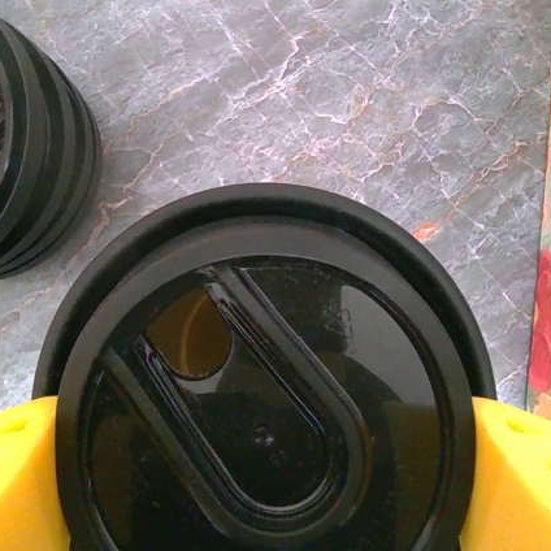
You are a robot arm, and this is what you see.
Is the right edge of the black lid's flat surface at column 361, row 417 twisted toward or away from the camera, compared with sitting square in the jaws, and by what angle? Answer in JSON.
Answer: {"direction": "away", "degrees": 1}
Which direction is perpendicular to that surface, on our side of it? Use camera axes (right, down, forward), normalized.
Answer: (0.02, 0.00, -1.00)
